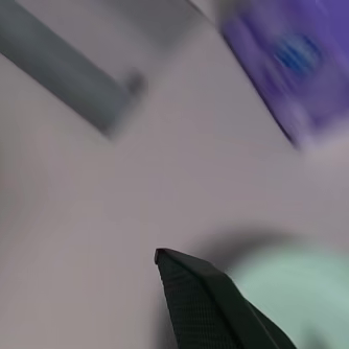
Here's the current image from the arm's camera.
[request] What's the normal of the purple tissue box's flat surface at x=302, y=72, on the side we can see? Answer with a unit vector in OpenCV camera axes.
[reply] x=-0.70, y=0.31, z=-0.64
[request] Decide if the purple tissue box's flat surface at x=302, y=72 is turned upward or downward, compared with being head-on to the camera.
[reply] Down.
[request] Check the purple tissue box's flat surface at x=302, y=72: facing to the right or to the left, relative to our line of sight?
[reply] Left.
